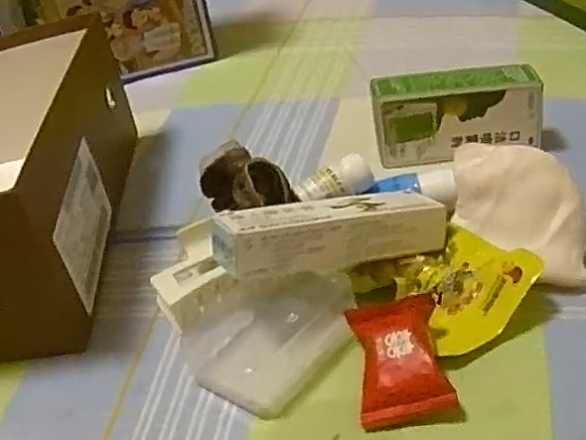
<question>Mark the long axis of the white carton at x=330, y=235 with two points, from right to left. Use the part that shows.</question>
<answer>x=447, y=216 and x=213, y=257</answer>
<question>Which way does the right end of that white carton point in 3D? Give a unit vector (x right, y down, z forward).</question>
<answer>x=0.91, y=-0.16, z=0.39</answer>
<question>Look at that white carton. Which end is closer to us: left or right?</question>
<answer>The left end.</answer>
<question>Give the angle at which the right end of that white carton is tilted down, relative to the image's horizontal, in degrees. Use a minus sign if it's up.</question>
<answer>-10</answer>
